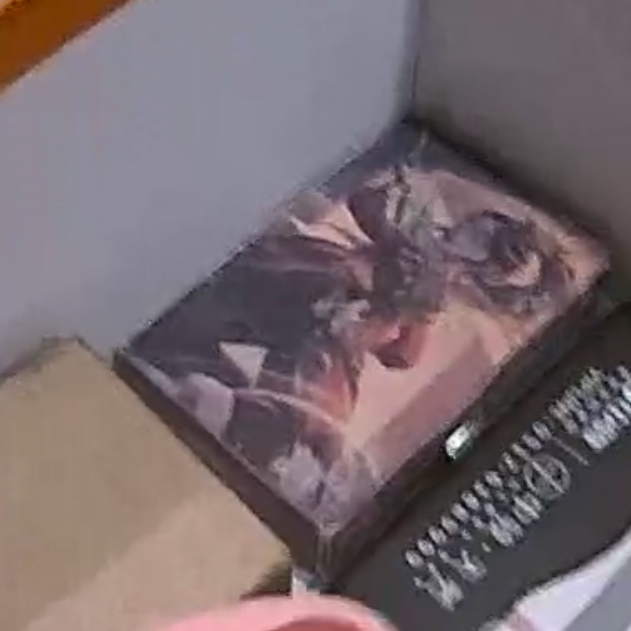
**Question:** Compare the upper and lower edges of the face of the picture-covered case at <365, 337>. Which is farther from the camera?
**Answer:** upper

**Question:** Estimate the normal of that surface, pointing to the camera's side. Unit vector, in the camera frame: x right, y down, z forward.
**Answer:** x=0.00, y=-0.58, z=-0.82

